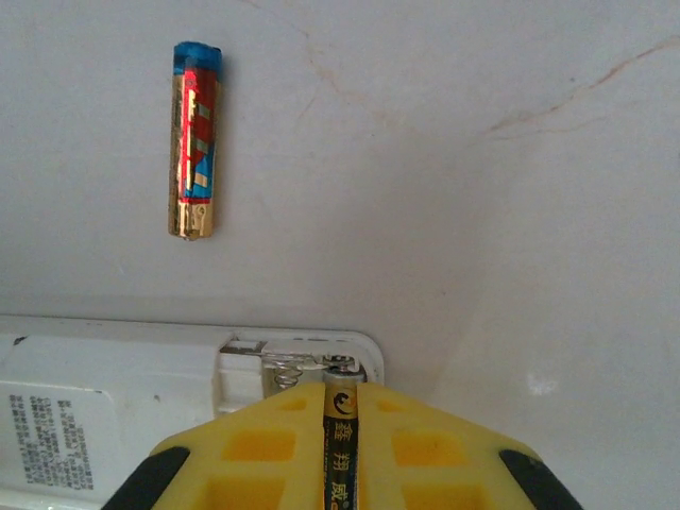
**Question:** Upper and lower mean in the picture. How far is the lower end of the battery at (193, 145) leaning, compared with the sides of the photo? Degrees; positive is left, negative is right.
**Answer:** 3

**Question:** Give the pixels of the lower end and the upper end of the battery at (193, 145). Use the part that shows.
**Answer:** (189, 239) and (198, 42)

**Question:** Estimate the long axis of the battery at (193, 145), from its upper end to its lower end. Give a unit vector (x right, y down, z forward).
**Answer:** (-0.12, 0.97, 0.22)

